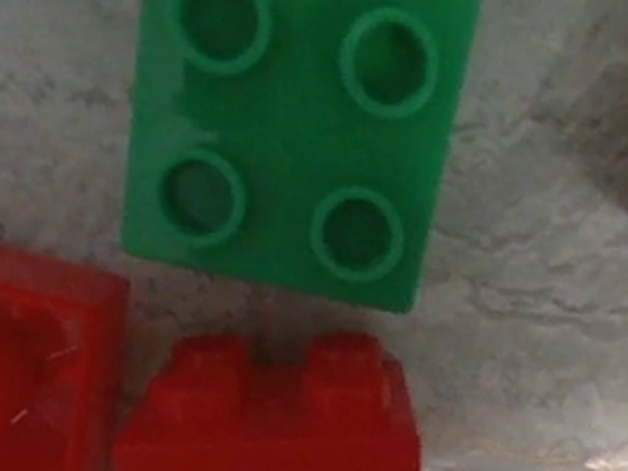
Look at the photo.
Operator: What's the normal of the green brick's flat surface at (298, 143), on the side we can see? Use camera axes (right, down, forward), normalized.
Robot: [-0.05, 0.15, -0.99]
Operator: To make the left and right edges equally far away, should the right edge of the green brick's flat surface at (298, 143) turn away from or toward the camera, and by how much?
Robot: turn it 4 degrees away from the camera
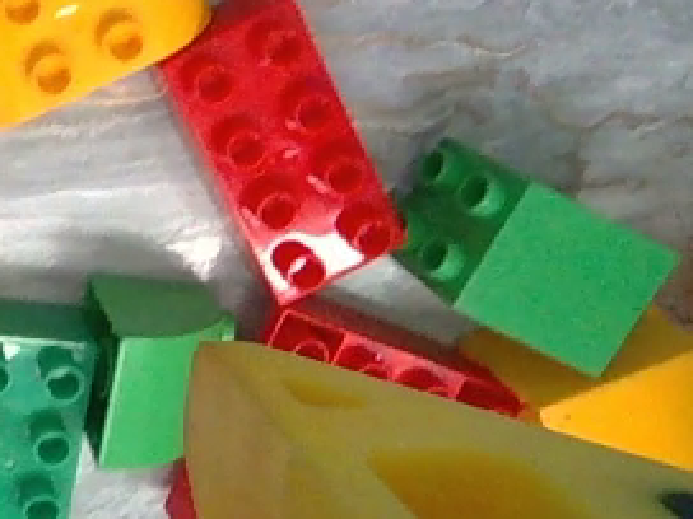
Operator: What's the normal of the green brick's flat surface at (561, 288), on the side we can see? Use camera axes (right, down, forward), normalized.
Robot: [0.41, 0.37, -0.83]
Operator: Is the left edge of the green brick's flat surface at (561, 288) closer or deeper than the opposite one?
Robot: closer
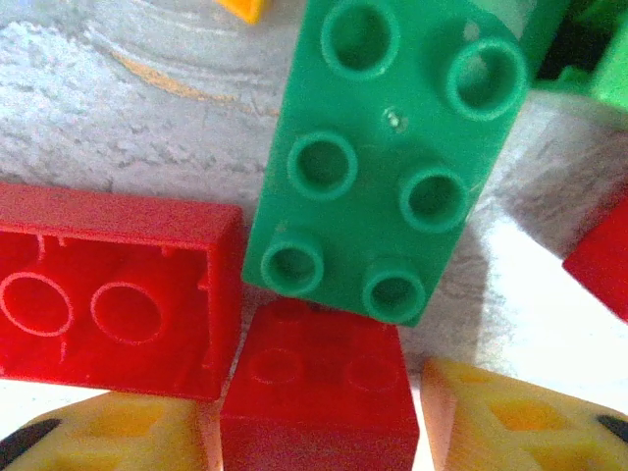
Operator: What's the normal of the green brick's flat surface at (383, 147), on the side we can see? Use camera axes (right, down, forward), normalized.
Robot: [-0.07, 0.39, -0.92]
